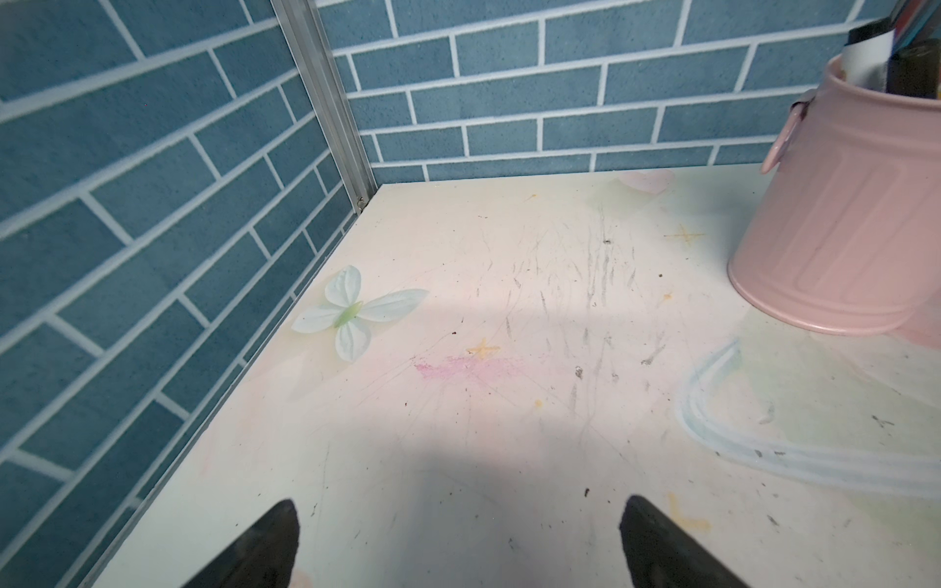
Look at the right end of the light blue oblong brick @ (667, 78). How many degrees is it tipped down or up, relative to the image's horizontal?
Up by 8 deg.
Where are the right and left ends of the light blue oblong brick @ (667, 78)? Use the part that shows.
(741, 68) and (605, 87)
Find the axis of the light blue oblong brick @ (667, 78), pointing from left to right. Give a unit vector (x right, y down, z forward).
[0.96, 0.03, -0.27]
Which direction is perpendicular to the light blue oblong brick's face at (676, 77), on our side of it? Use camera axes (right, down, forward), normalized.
[-0.22, 0.67, -0.71]
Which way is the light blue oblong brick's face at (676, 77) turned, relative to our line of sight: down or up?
Down.
